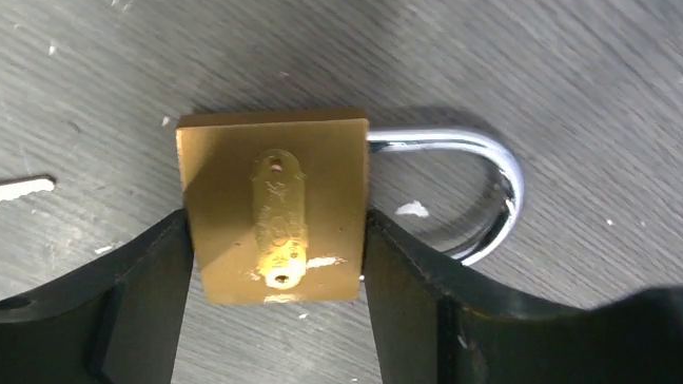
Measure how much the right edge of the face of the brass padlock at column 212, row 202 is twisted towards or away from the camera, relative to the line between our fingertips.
1° towards the camera
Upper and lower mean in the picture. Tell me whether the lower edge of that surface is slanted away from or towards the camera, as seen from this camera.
away from the camera
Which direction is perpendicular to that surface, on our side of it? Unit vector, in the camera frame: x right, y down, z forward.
(0.09, 0.49, -0.86)
